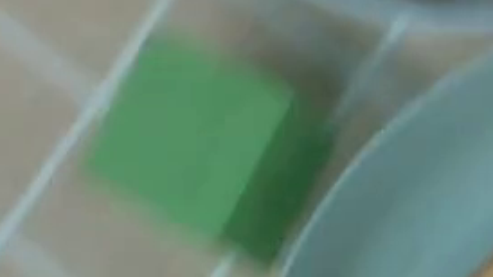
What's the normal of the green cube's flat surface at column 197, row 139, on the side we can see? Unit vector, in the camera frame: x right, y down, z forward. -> x=-0.31, y=-0.24, z=-0.92
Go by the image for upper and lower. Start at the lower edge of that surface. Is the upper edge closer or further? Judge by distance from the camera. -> further
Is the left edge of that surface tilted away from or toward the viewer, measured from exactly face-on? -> away from the viewer
